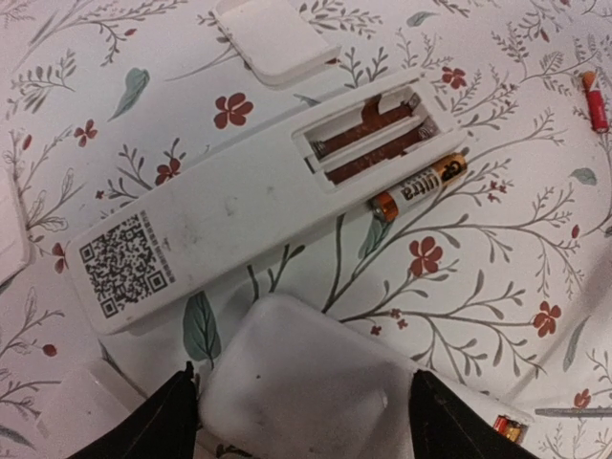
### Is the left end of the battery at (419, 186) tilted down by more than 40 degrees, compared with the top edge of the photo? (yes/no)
No.

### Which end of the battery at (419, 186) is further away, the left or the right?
Right.

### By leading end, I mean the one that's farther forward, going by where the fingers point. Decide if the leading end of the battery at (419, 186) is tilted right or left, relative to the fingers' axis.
Right.

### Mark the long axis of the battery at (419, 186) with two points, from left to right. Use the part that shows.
(373, 212) and (465, 159)

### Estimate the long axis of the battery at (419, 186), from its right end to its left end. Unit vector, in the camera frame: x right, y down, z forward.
(-0.87, 0.48, -0.12)

